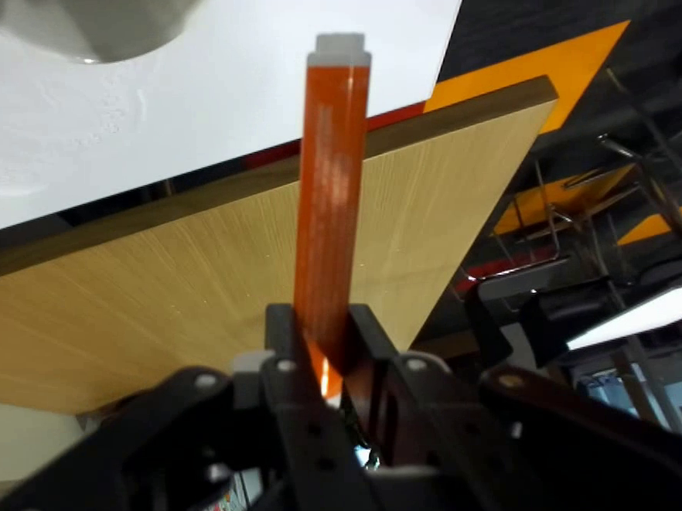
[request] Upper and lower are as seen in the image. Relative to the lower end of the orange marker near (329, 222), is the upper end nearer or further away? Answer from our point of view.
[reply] nearer
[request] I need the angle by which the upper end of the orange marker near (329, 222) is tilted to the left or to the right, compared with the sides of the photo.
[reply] 3 degrees to the right
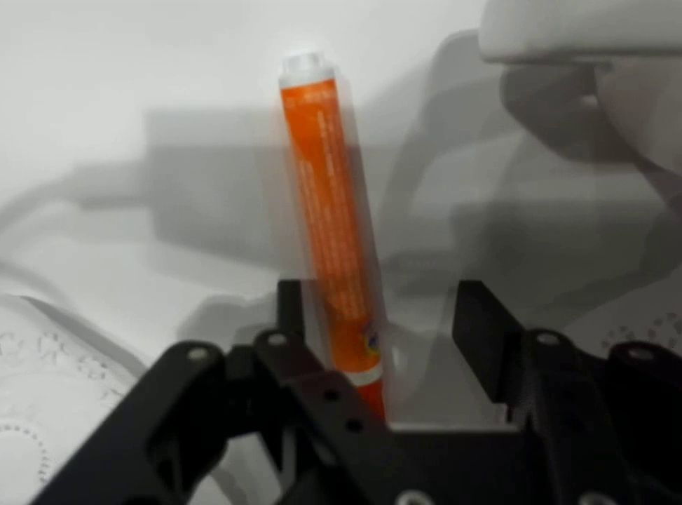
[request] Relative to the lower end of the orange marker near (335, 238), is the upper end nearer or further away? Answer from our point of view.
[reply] nearer
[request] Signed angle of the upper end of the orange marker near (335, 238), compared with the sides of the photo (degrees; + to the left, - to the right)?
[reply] 10
